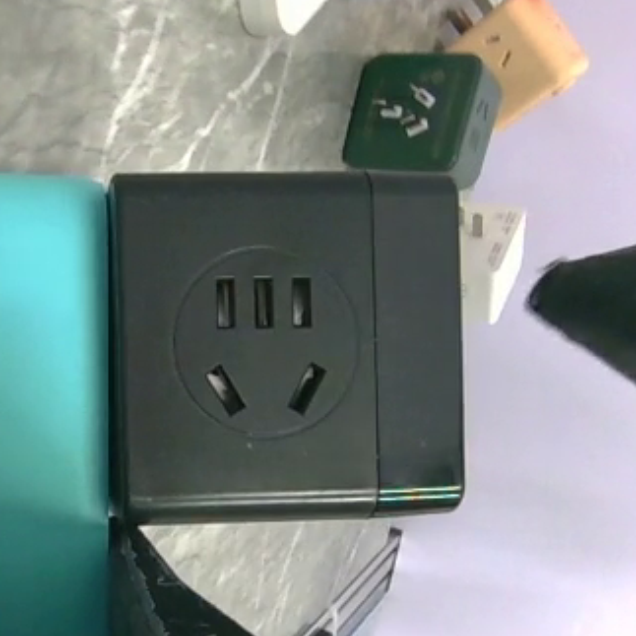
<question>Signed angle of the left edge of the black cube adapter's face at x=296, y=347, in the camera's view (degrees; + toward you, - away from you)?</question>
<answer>19</answer>
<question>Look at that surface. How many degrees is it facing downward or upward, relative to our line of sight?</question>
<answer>9 degrees up</answer>
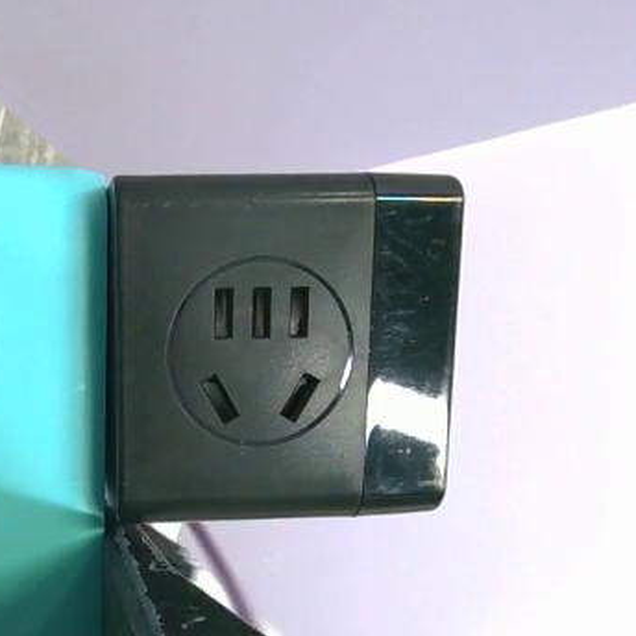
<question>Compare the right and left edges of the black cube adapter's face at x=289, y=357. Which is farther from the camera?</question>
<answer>Right</answer>
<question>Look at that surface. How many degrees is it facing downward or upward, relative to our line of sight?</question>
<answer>4 degrees down</answer>
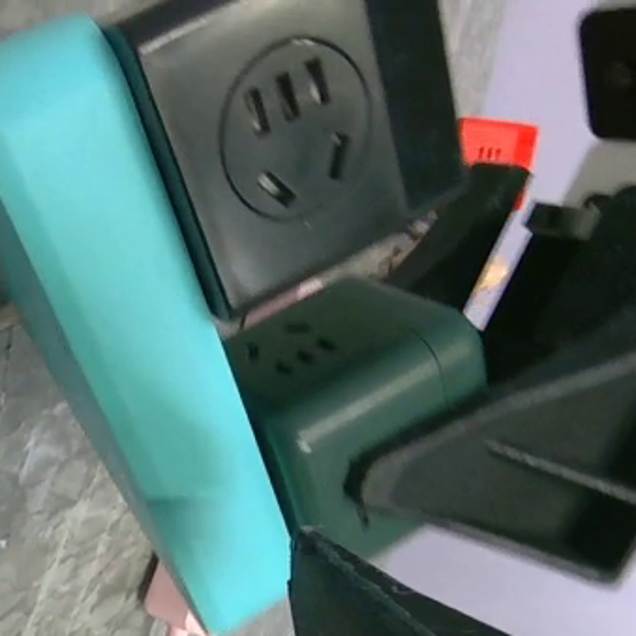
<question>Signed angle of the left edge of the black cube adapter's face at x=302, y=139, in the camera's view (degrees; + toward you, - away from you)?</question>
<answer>32</answer>
